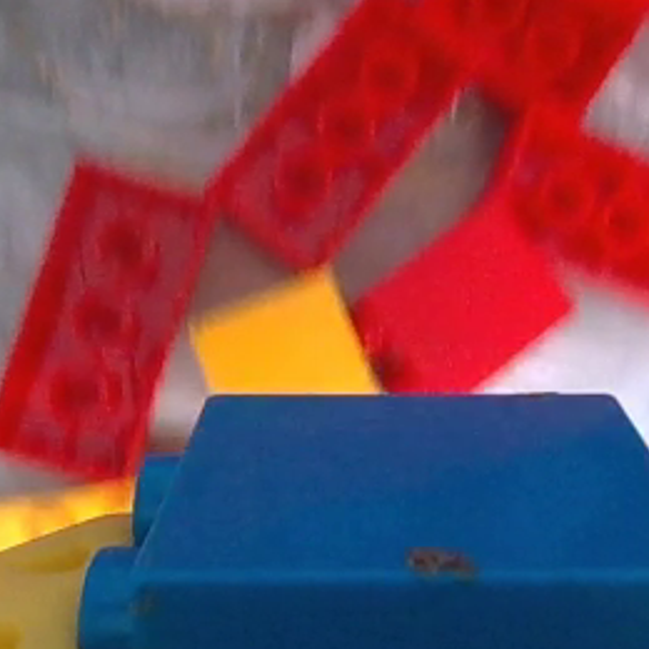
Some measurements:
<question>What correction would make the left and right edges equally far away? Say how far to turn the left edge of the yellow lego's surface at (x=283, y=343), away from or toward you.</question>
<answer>Turn it away from me by 4°.</answer>
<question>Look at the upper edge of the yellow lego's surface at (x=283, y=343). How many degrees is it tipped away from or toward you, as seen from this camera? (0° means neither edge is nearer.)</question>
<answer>Away by 1°.</answer>
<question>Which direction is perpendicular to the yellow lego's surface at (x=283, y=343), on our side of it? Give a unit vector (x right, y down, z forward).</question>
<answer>[0.11, -0.04, -0.99]</answer>
